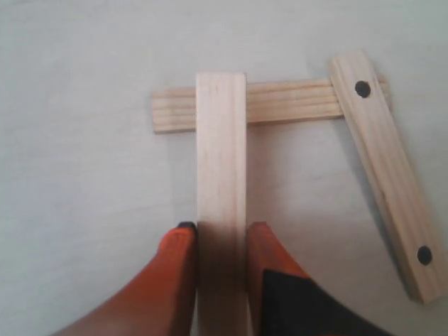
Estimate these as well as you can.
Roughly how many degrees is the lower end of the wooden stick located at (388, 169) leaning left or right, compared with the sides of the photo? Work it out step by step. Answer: Ends: lower (436, 300); upper (345, 53)
Result: right by 20°
